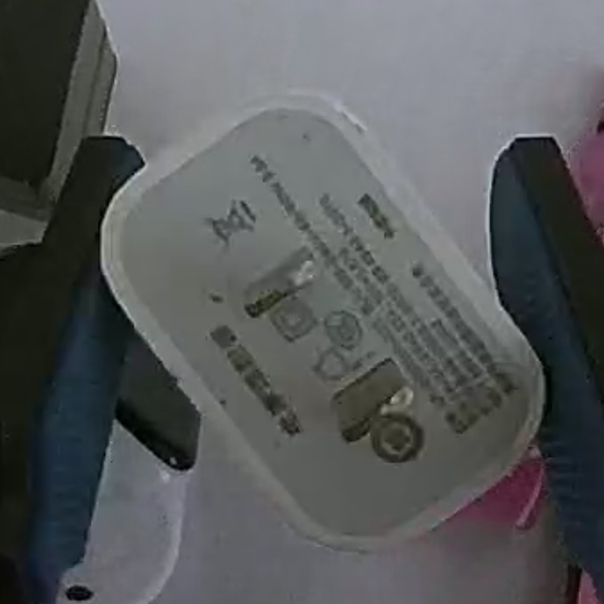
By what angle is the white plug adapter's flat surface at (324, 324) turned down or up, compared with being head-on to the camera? 7 degrees down
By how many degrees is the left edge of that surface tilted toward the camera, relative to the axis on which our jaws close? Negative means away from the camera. 4
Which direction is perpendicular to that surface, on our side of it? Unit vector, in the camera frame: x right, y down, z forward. x=0.08, y=0.09, z=-0.99
